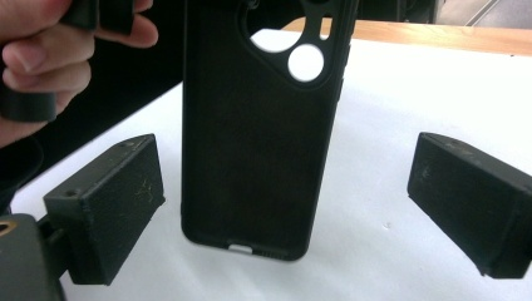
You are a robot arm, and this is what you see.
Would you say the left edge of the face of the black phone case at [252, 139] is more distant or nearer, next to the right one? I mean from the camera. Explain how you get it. Normal (right, down, forward): (-0.14, 0.32, -0.94)
Result: More distant.
